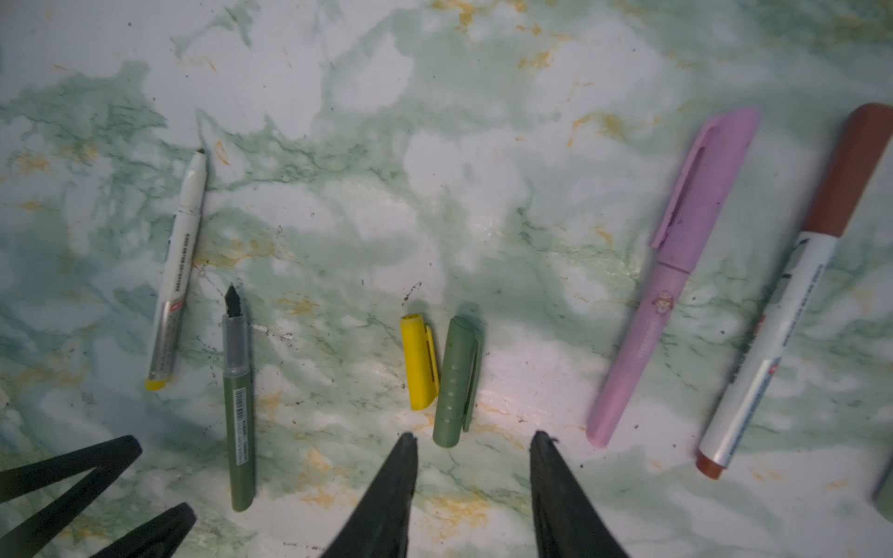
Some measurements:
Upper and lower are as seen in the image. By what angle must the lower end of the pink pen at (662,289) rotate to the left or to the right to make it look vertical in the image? turn it 23° to the right
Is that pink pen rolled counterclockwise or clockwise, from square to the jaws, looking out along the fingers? clockwise
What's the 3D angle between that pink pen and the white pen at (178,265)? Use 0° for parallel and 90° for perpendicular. 4°
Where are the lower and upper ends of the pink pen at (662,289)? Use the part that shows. (595,446) and (739,105)
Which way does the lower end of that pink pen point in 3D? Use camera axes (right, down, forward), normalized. x=-0.28, y=0.93, z=0.24
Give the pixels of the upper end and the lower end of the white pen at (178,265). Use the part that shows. (200,148) and (153,390)
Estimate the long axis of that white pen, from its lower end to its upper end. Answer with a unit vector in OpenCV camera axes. x=0.35, y=-0.91, z=-0.23
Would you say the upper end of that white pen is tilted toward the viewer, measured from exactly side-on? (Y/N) Y
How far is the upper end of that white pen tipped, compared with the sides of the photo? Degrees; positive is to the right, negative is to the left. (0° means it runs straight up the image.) 11
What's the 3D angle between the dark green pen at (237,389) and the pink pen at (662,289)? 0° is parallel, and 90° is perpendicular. 13°
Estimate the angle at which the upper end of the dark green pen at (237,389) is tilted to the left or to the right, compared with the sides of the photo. 3° to the left
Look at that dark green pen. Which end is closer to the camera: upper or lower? the upper end
